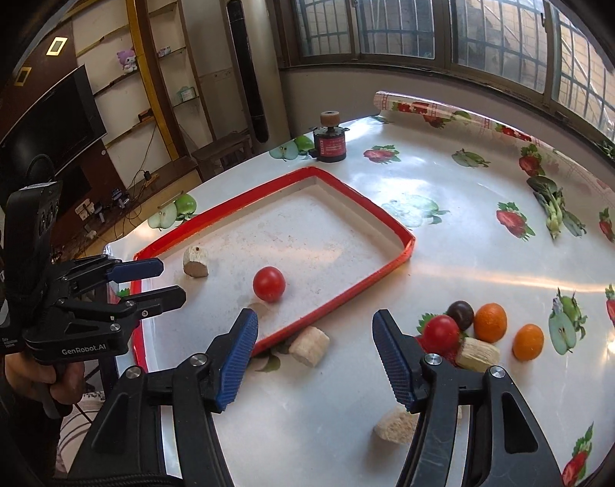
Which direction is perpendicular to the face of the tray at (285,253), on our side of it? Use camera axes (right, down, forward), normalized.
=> (-0.13, -0.69, -0.72)
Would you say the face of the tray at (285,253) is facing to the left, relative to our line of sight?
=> yes
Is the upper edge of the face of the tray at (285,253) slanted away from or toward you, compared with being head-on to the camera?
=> away from me
